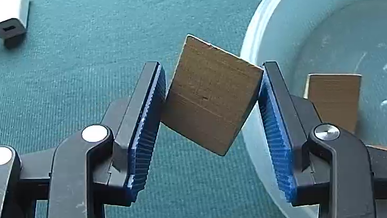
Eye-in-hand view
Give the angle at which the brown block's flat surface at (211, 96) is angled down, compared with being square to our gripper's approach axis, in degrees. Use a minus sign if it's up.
-14
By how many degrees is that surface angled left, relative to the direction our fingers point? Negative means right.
17
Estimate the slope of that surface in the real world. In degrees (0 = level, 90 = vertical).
46 deg
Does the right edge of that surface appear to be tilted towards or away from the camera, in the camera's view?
Towards the camera
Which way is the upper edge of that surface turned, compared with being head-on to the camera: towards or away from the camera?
Towards the camera
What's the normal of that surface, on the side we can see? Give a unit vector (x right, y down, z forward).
[-0.34, 0.36, -0.87]
